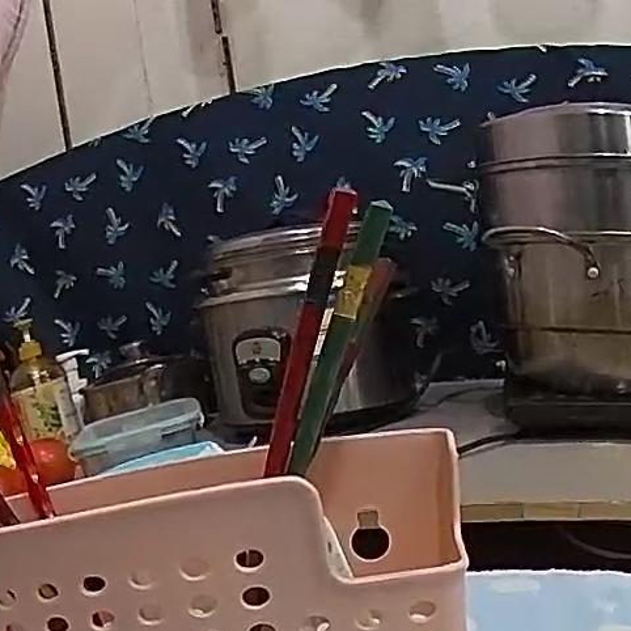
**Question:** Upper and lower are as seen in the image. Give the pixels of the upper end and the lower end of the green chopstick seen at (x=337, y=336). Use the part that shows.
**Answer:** (x=382, y=201) and (x=297, y=475)

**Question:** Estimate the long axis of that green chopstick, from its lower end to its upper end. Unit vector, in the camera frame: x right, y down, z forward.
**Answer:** (0.24, -0.95, -0.19)

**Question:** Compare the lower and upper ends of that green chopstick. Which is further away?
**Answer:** lower

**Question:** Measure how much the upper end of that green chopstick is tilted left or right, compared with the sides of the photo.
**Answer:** right by 17°

